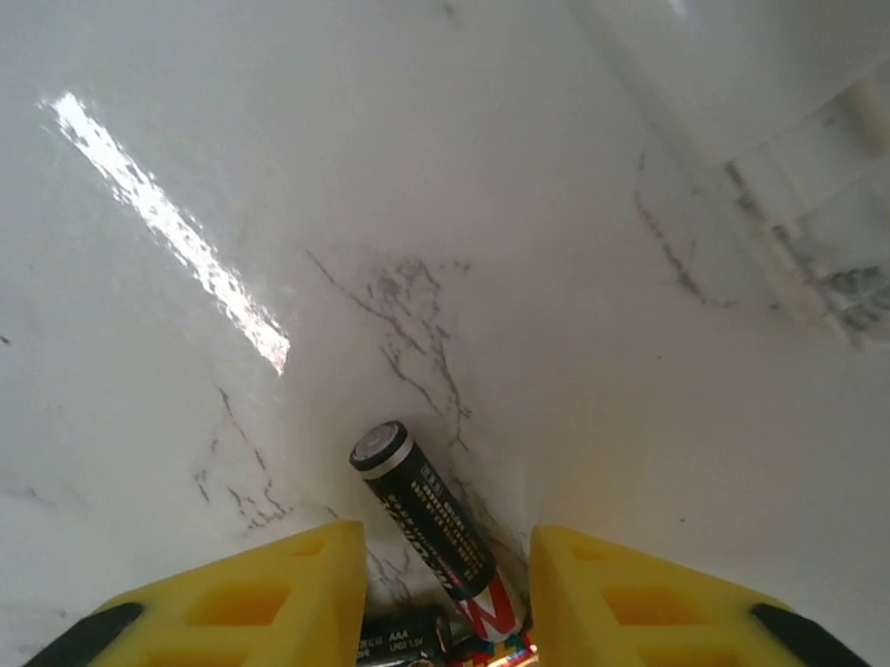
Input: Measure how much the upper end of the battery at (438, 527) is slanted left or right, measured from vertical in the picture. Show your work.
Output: Ends: upper (371, 430); lower (514, 634)
Result: left by 35 deg
